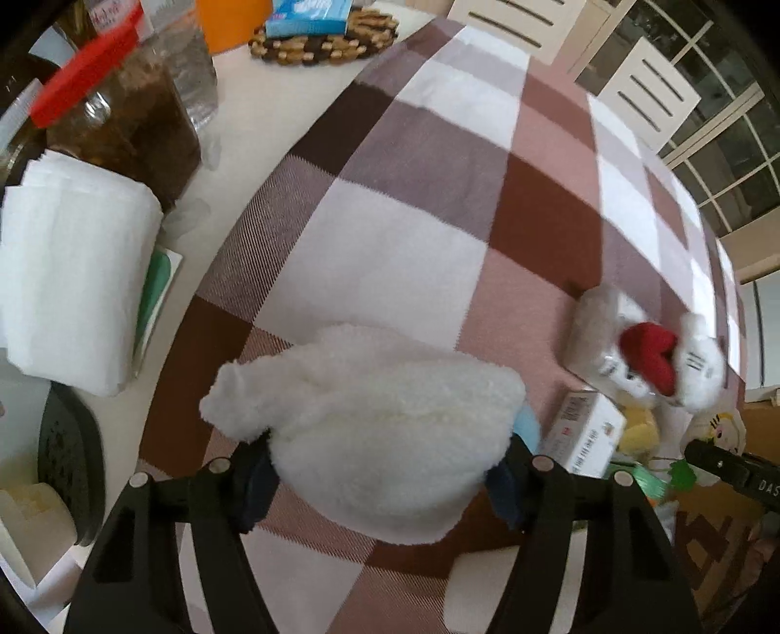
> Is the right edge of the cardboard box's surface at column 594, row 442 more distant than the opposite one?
Yep
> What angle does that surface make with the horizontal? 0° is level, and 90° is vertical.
1°
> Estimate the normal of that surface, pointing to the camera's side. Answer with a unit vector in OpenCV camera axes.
[0.15, -0.22, -0.97]
